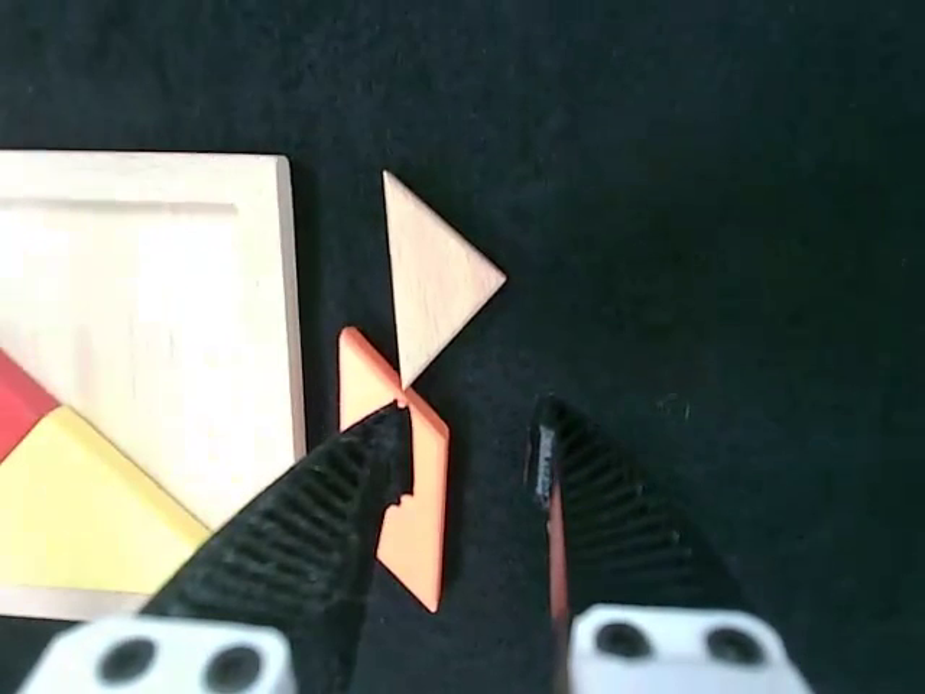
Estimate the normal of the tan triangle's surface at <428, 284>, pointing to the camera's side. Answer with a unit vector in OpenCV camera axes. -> x=-0.10, y=0.26, z=-0.96
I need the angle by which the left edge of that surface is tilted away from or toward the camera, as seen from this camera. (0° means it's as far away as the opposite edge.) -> 9 deg away from the camera
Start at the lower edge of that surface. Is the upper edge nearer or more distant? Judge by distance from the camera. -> nearer
